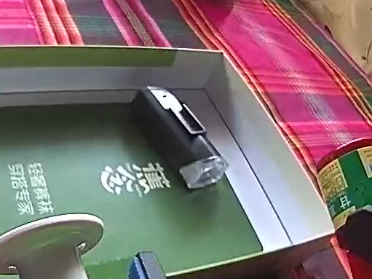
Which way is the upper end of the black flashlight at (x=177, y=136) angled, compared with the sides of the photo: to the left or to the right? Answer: left
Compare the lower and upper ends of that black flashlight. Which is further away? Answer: upper
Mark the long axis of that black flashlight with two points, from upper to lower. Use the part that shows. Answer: (x=139, y=90) and (x=214, y=184)
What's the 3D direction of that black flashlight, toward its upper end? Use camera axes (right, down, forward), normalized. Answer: [-0.58, -0.71, 0.40]
